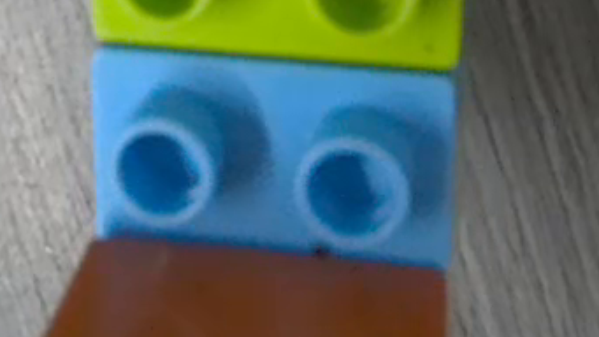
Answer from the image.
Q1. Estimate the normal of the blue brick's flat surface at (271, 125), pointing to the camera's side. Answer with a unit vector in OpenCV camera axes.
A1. x=-0.13, y=0.52, z=-0.84

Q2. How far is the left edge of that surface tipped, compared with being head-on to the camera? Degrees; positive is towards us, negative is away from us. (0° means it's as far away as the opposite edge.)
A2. -10

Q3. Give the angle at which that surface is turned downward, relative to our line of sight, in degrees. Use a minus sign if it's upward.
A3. 30

